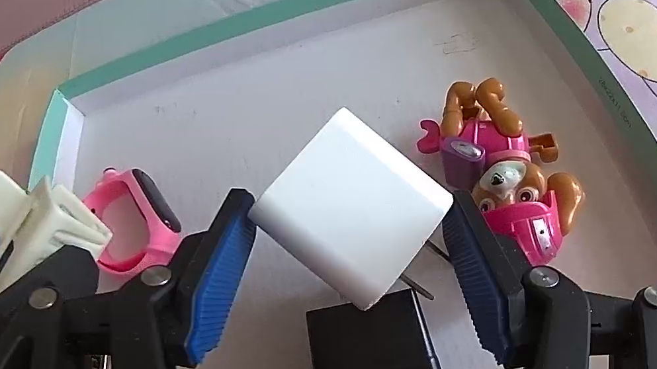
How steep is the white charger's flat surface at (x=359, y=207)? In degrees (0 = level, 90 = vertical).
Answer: 23 degrees
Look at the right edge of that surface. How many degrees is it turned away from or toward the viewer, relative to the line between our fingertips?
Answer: Away by 6 degrees
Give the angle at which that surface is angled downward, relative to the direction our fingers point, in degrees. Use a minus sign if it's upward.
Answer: -36
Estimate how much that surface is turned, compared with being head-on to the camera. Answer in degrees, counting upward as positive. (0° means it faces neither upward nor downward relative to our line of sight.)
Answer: 5
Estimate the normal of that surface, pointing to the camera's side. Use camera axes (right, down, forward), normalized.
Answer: x=0.06, y=-0.14, z=-0.99
